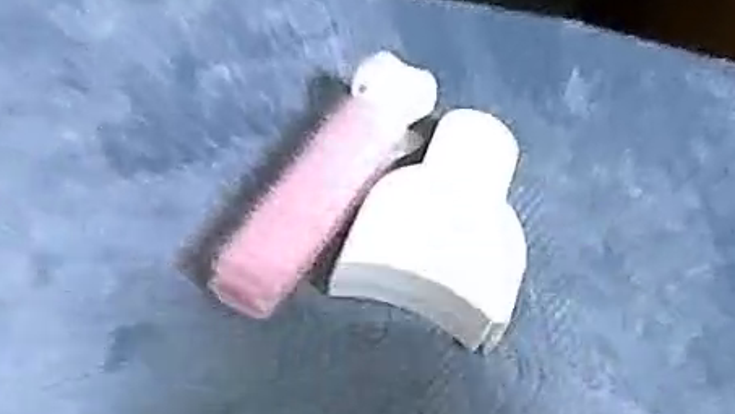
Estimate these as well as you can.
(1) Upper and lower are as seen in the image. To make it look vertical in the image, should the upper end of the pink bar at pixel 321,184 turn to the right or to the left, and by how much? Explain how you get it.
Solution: Ends: upper 415,63; lower 228,308
Result: Turn it 37° to the left
